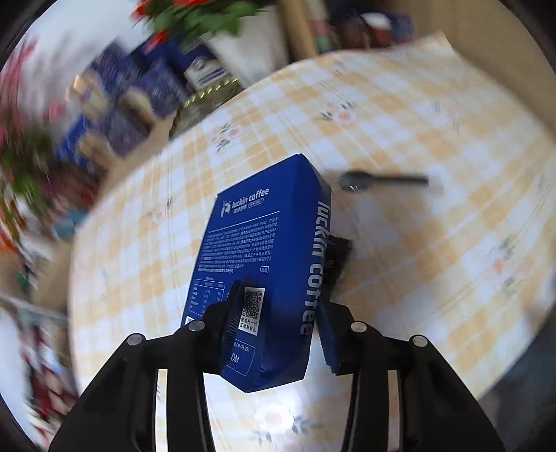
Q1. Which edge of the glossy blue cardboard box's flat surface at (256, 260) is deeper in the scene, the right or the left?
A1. The left edge.

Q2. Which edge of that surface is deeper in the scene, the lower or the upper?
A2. The upper edge.

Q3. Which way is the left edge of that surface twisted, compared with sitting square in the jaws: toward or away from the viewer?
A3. Away from the viewer.

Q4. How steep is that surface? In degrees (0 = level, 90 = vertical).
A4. 22°.

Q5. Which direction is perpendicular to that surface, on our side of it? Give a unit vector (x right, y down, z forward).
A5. (-0.63, -0.40, -0.67)

